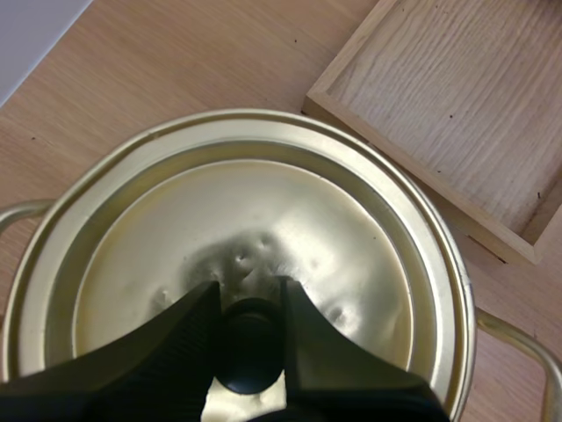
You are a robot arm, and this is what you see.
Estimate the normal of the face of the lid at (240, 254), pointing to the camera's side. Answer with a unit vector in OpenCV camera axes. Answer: [0.05, -0.06, -1.00]
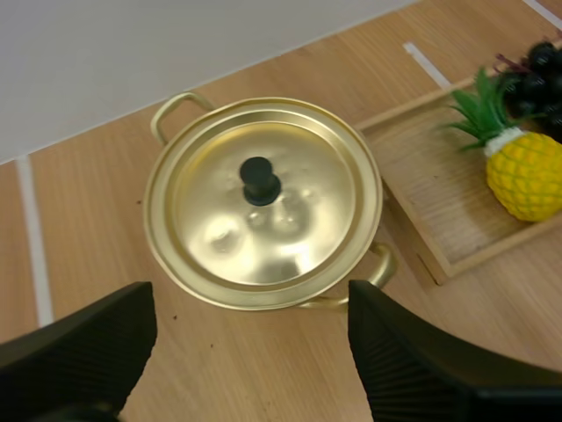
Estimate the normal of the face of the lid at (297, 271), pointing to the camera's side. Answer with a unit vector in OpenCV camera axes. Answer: [-0.10, -0.42, -0.90]
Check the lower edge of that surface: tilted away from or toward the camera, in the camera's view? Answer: toward
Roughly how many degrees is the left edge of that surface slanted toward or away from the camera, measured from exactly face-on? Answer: 3° away
